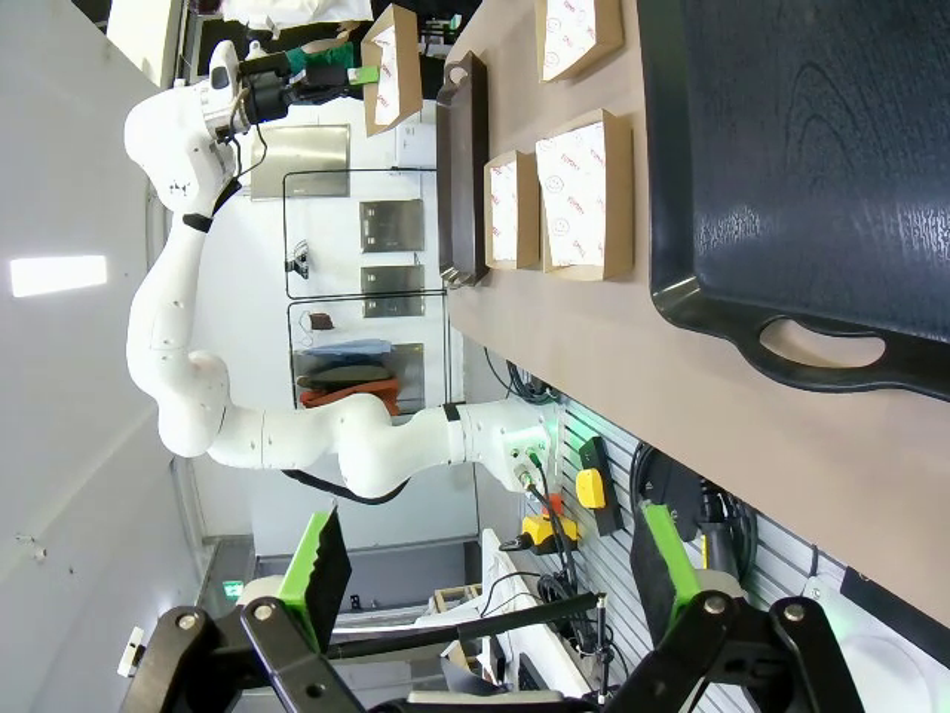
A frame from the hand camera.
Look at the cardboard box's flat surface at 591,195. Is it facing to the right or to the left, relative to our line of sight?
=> To the left
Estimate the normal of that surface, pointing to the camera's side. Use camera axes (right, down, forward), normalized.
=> (-0.96, 0.15, -0.24)
